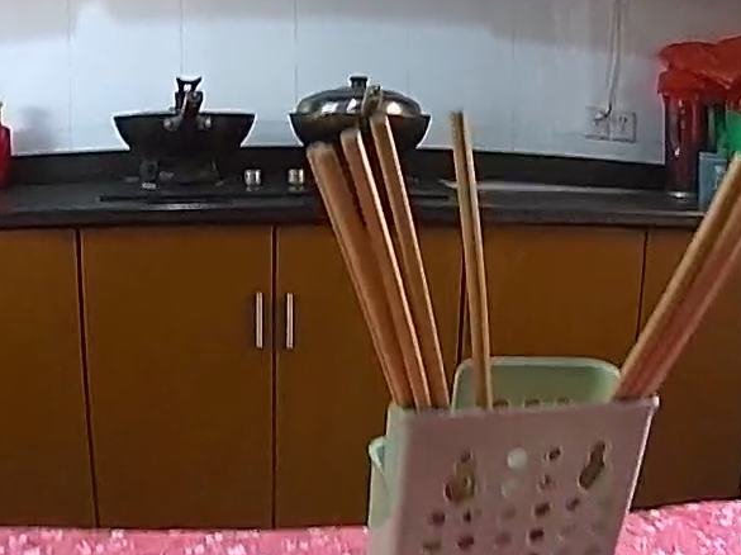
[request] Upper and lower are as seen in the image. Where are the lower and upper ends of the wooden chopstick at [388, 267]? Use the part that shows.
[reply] [423, 407] and [349, 129]
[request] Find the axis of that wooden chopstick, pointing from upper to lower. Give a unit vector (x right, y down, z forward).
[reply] (0.23, 0.83, 0.51)
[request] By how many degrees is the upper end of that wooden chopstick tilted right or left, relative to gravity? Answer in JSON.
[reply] {"direction": "left", "degrees": 16}
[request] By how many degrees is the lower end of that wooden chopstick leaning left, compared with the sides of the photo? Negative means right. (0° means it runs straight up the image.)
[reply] -15
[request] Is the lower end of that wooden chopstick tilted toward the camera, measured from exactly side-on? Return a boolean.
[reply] False
